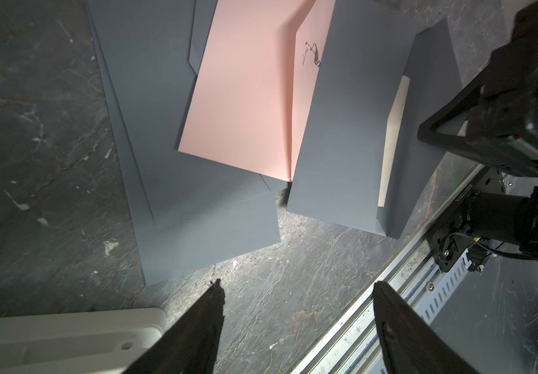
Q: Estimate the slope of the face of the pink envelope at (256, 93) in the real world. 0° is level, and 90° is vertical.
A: 2°
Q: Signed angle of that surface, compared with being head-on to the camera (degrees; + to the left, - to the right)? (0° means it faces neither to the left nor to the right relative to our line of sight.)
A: -13
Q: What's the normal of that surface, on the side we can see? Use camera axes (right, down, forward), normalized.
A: [0.27, 0.07, -0.96]
